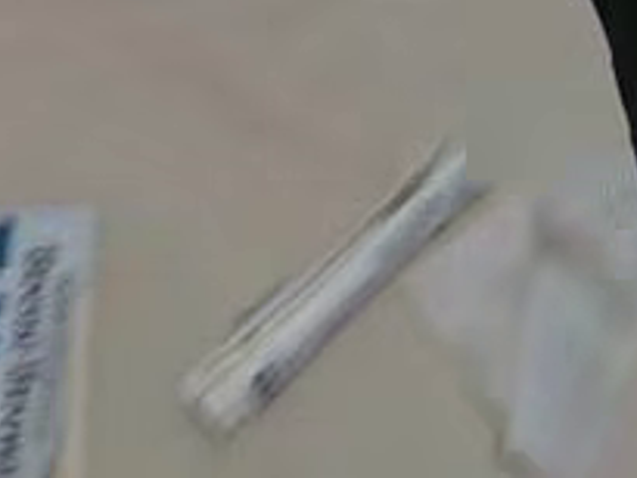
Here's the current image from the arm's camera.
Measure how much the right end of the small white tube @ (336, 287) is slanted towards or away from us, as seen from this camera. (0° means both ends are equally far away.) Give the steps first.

Ends: right (471, 161); left (196, 418)
Axis, left to right (right, down, forward): x=0.73, y=-0.63, z=0.26
Result: 14° away from us.

